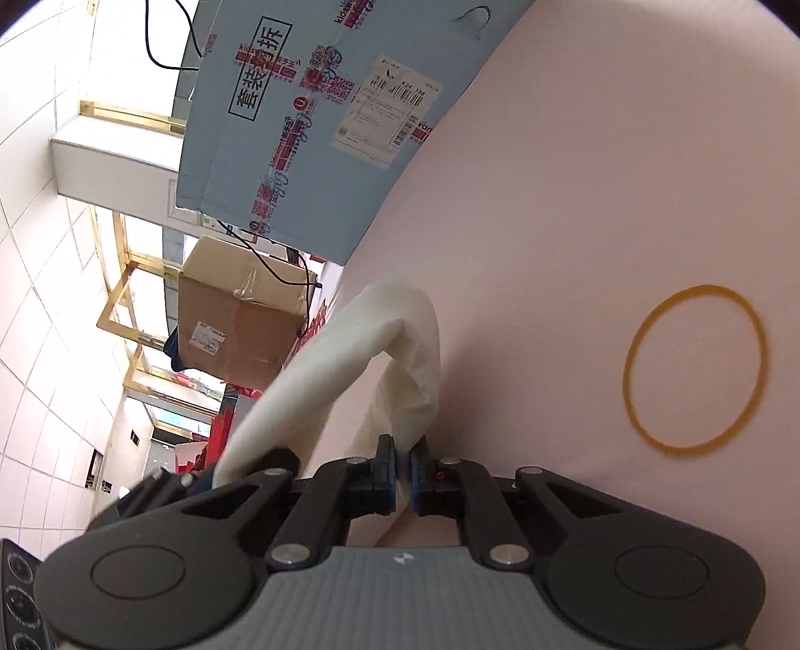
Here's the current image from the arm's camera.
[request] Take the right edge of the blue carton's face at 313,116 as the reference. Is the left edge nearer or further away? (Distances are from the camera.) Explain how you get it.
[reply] Normal (right, down, forward): [-0.08, 0.78, -0.62]
Result: further away
